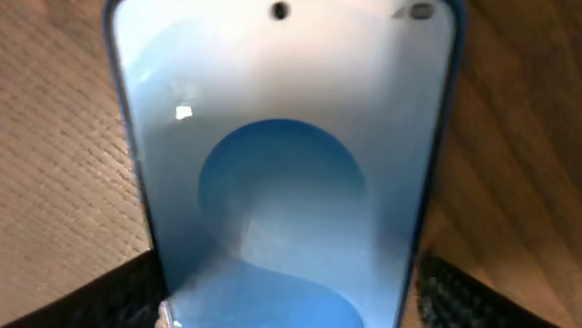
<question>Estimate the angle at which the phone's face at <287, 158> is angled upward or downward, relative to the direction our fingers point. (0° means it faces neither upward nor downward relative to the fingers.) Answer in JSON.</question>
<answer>{"direction": "up", "degrees": 4}</answer>
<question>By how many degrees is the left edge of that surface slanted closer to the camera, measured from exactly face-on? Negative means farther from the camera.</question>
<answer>-2</answer>
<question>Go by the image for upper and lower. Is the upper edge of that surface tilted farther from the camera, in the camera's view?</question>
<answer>no</answer>
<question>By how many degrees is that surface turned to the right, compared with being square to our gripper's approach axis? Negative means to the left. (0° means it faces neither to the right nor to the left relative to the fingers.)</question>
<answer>-1</answer>
